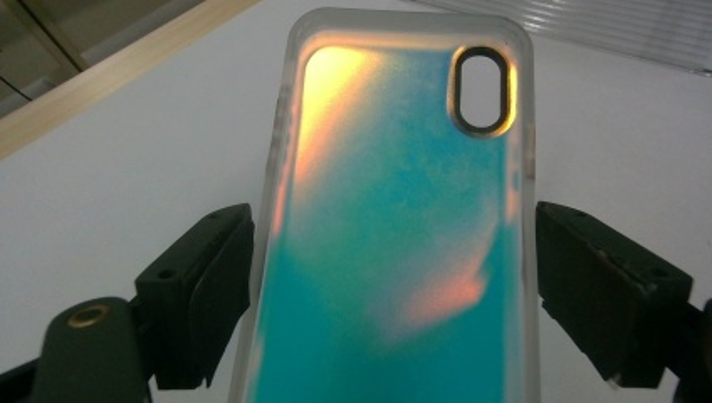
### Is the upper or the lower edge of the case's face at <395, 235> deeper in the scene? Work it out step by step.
Normal (right, down, forward): (-0.05, -0.24, -0.97)
Result: The upper edge.

